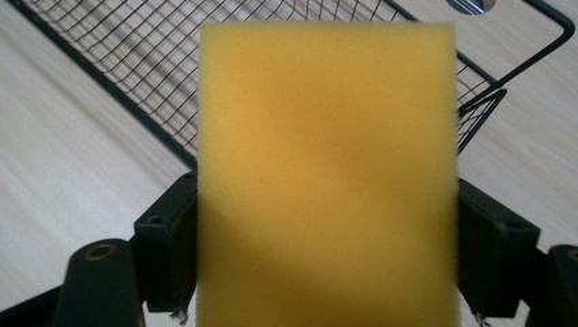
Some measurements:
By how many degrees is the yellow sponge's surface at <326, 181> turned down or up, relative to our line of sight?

3° down

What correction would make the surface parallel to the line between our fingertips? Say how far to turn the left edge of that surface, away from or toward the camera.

0°

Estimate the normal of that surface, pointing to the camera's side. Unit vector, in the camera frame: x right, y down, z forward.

(0.01, 0.00, -1.00)

